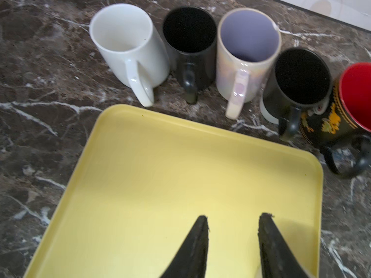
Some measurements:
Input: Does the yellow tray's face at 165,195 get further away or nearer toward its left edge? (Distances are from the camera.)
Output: Further away.
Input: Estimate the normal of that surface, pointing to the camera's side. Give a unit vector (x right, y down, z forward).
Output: [-0.14, -0.23, -0.96]
